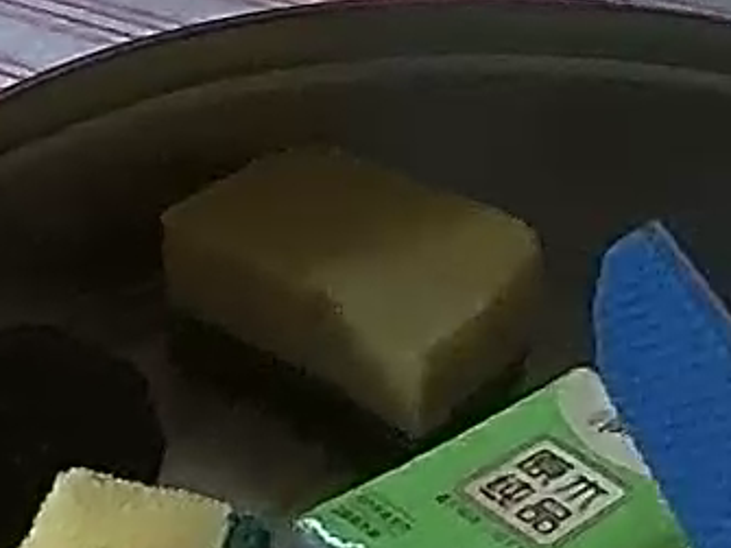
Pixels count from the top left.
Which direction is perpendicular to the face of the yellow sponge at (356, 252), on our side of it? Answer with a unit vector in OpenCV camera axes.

[0.08, -0.77, -0.63]

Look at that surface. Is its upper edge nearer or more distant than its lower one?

more distant

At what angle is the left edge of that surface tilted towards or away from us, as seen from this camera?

towards us by 7 deg

